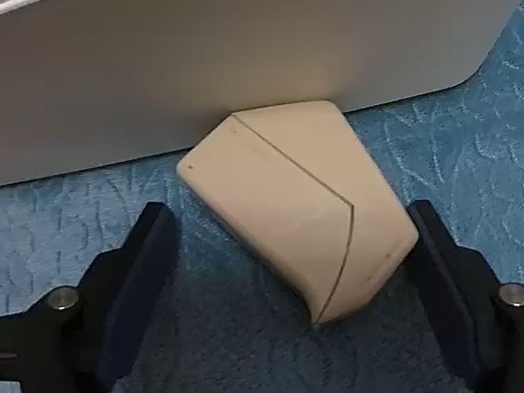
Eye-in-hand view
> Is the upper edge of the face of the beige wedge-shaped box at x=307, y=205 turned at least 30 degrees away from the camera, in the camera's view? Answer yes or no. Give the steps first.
Normal (right, down, forward): [-0.11, -0.35, -0.93]
Result: no
